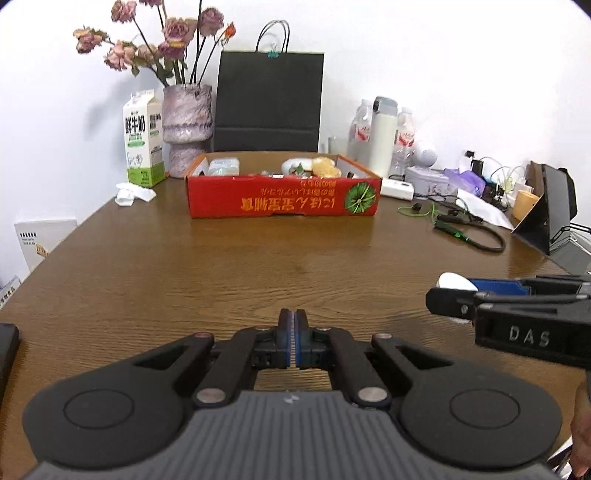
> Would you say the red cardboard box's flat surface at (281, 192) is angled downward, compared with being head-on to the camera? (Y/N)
Y
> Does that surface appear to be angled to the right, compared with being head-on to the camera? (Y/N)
Y
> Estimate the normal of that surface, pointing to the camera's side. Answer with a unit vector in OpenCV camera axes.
(0.18, 0.51, -0.84)
